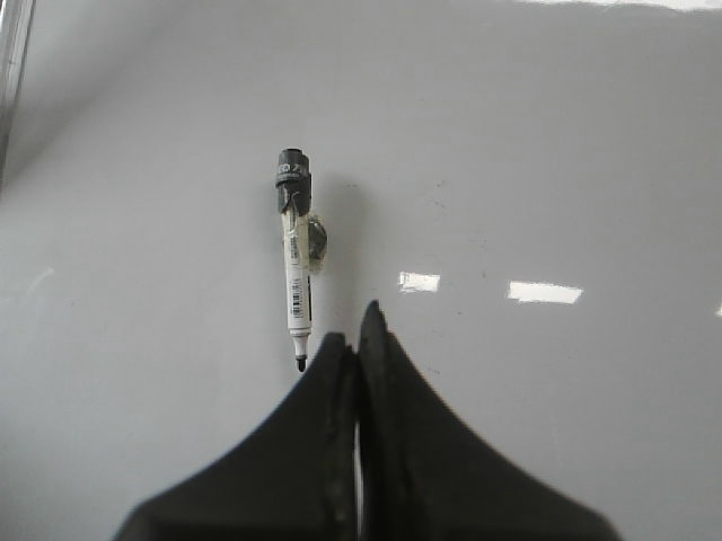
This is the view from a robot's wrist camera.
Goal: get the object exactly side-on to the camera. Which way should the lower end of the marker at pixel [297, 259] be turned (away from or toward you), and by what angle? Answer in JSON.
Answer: {"turn": "away", "degrees": 3}
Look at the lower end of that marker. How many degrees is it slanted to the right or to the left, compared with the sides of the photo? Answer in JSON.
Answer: {"direction": "right", "degrees": 2}
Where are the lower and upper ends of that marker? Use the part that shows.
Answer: [301, 371] and [292, 149]
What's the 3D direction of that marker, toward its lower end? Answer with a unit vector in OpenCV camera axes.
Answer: x=0.05, y=1.00, z=-0.03
